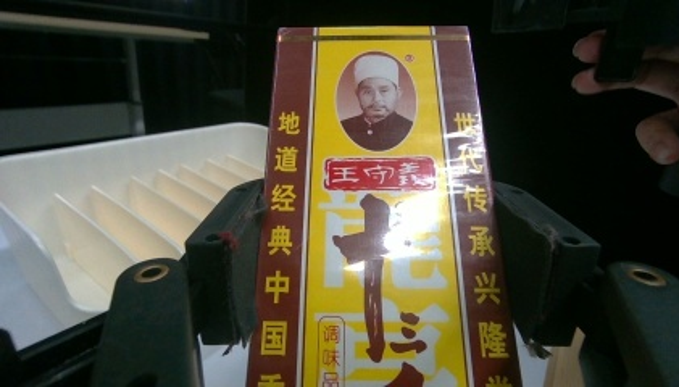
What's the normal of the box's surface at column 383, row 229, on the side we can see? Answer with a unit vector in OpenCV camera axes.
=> x=-0.03, y=-0.37, z=-0.93
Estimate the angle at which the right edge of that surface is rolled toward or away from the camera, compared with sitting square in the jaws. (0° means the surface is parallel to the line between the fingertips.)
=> toward the camera by 2°
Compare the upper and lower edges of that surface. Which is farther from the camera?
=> the upper edge
